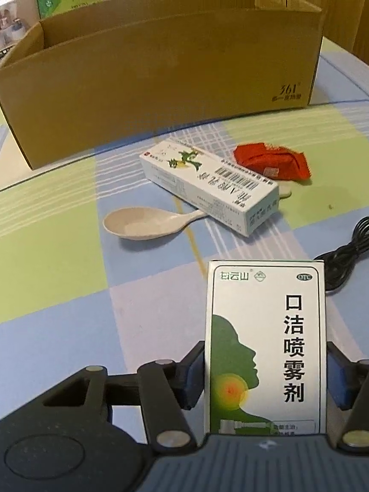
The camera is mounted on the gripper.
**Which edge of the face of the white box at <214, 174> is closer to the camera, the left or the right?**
Right

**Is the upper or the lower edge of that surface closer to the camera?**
Lower

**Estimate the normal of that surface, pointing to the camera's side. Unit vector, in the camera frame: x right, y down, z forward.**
(-0.21, -0.62, -0.76)

